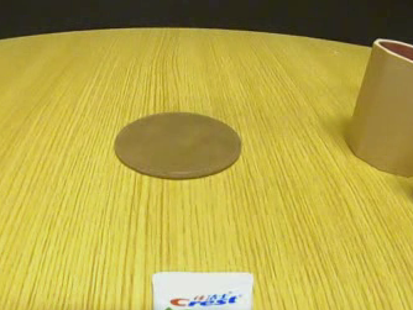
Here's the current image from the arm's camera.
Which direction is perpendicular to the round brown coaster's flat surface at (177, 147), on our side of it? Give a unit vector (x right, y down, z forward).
x=0.05, y=-0.81, z=-0.58
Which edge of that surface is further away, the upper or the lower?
upper
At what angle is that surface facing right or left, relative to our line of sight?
0°
